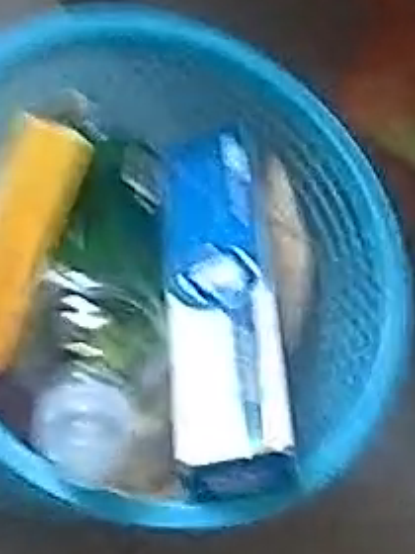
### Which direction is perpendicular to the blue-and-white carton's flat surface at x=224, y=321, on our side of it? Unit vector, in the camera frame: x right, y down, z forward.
x=-0.20, y=-0.64, z=-0.74

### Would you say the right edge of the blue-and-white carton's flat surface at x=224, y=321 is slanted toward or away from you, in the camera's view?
Toward

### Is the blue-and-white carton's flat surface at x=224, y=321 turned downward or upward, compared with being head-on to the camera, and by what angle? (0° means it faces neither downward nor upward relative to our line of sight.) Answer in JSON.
{"direction": "up", "degrees": 39}

